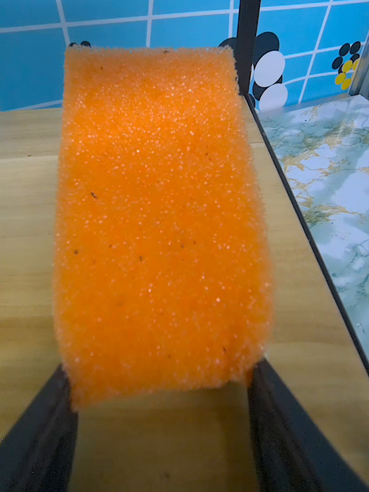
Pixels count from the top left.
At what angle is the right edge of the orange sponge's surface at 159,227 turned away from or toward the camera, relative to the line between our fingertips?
away by 5 degrees

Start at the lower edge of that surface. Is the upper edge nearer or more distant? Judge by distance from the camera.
more distant

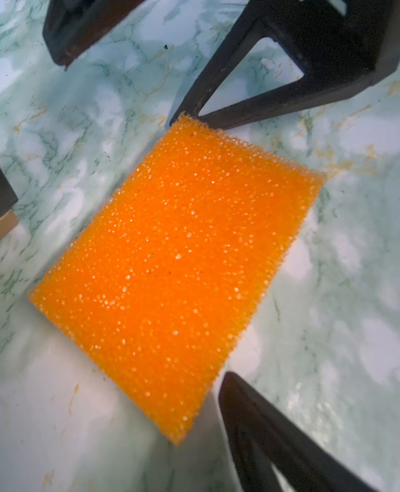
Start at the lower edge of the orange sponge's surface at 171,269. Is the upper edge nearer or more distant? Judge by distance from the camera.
more distant

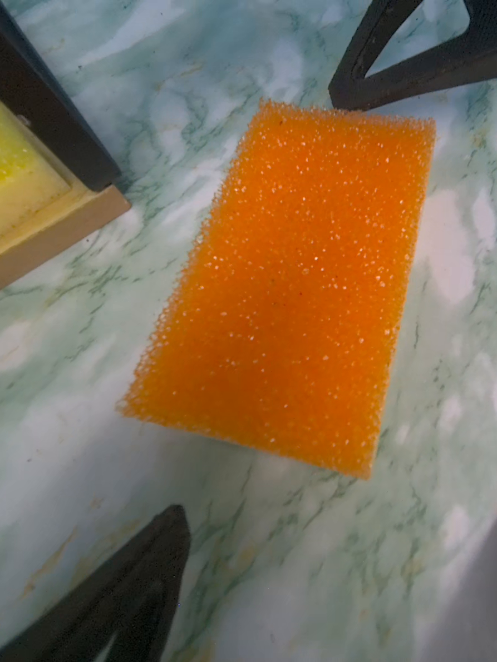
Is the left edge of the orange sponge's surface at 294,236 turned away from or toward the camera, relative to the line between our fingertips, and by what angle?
toward by 7 degrees

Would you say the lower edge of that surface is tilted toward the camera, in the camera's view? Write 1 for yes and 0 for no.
1

